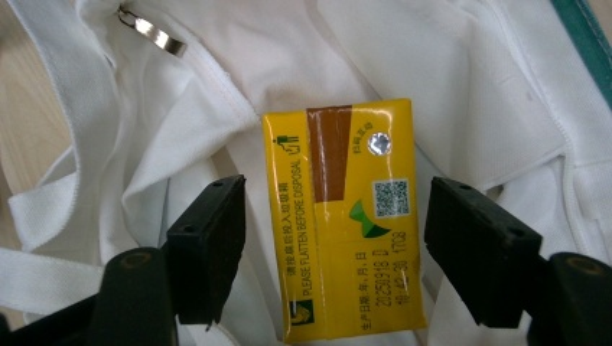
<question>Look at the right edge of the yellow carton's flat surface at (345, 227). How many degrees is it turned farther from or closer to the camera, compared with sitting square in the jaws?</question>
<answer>0 deg</answer>
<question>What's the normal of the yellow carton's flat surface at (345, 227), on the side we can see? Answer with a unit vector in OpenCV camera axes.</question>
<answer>x=0.00, y=0.04, z=-1.00</answer>
